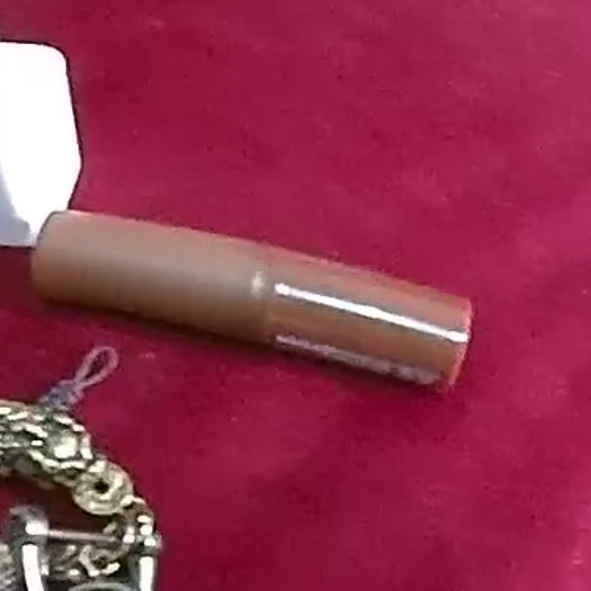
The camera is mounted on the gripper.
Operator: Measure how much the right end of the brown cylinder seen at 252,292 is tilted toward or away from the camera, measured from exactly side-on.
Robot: 5 degrees toward.
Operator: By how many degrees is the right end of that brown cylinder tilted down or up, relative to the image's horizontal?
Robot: 14 degrees down.
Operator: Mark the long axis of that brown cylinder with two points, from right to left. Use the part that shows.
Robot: 465,353 and 35,247
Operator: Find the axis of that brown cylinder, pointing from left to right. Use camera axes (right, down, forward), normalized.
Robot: x=0.97, y=0.24, z=-0.04
